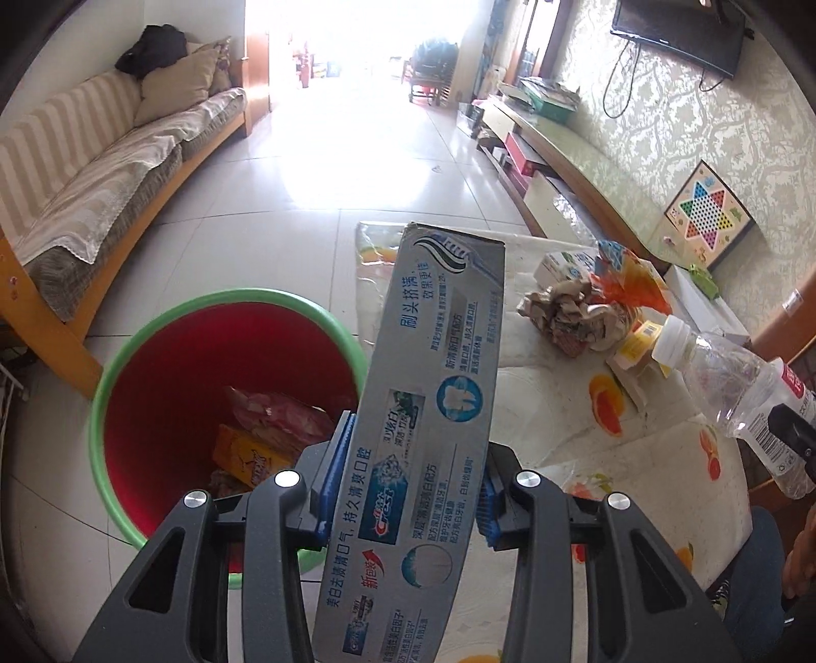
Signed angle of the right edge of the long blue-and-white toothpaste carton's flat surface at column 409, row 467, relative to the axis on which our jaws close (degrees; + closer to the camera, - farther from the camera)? -2
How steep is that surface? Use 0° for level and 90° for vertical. 14 degrees
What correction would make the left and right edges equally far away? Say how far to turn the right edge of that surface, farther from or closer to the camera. turn it closer to the camera by 3 degrees
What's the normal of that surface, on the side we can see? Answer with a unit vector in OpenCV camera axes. (0.05, -0.39, -0.92)
